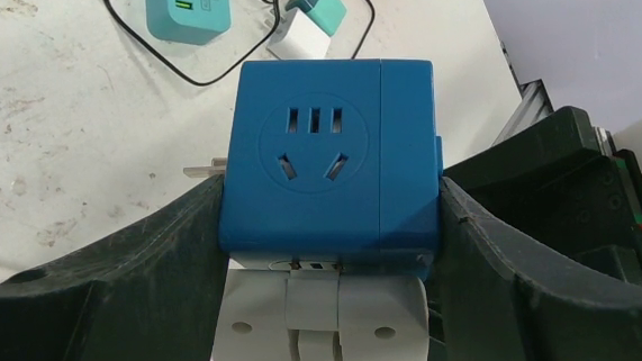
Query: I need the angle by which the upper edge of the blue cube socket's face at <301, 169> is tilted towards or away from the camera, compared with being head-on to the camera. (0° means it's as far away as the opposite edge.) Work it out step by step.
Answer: Normal (right, down, forward): [-0.09, -0.37, -0.92]
Result: 23° away
